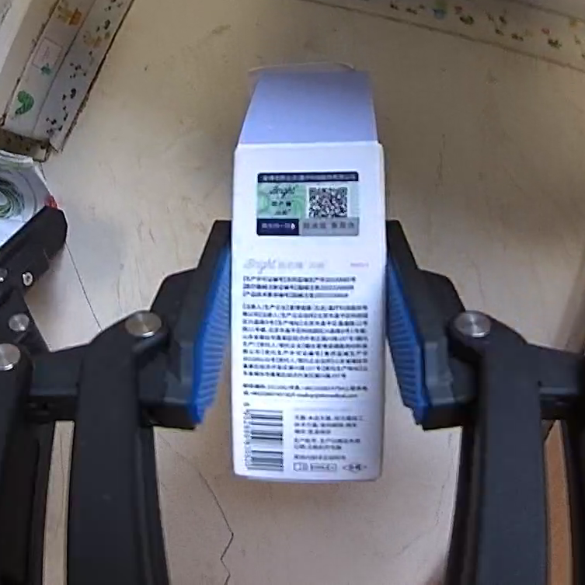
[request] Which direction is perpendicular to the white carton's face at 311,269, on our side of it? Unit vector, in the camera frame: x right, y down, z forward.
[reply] (-0.15, 0.14, -0.98)
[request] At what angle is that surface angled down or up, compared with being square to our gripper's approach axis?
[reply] Up by 29 deg
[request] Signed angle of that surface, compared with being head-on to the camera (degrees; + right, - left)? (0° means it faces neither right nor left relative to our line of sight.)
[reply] -6
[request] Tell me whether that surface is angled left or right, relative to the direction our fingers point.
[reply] Left
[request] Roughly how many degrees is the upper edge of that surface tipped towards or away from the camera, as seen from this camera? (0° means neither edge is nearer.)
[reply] Towards by 5 deg
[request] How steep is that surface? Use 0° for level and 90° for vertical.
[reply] 11 deg
